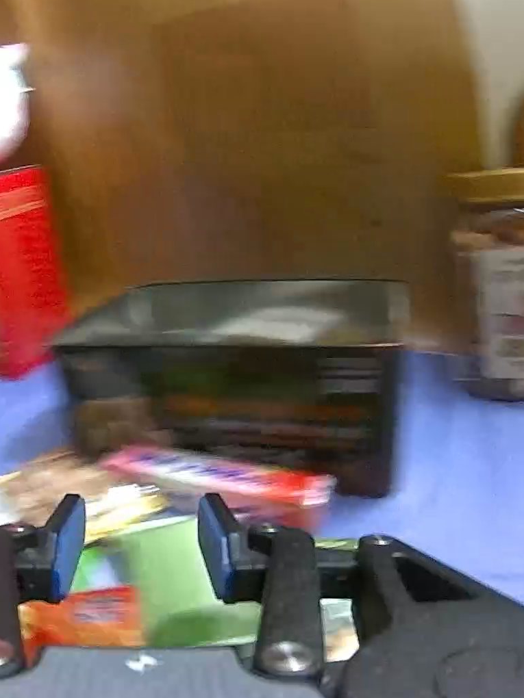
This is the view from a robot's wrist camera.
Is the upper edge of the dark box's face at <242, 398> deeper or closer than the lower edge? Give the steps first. Normal (right, down, forward): (-0.26, 0.38, -0.89)
Result: closer
